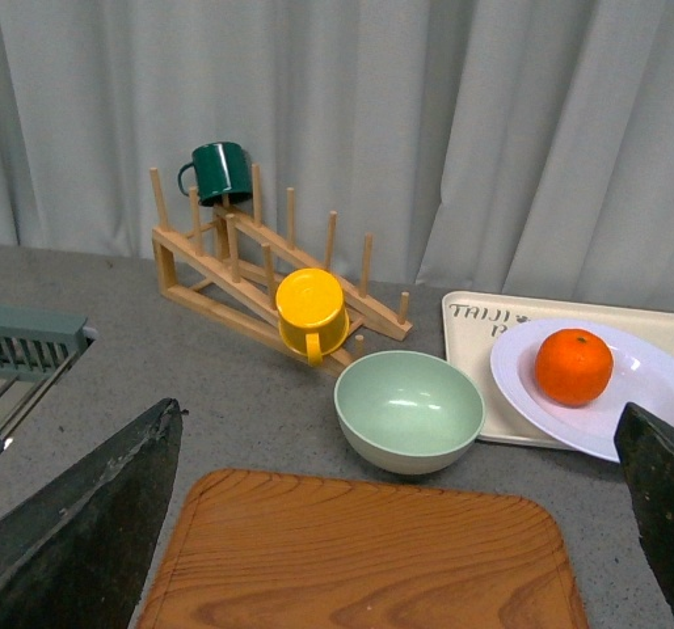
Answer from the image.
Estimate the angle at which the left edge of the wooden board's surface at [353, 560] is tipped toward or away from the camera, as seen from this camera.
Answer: Toward by 5 deg
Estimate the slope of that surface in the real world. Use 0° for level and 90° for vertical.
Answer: 2 deg
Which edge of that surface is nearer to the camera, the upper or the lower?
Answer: Lower
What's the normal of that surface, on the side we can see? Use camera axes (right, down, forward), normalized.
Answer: [0.06, -0.84, -0.54]
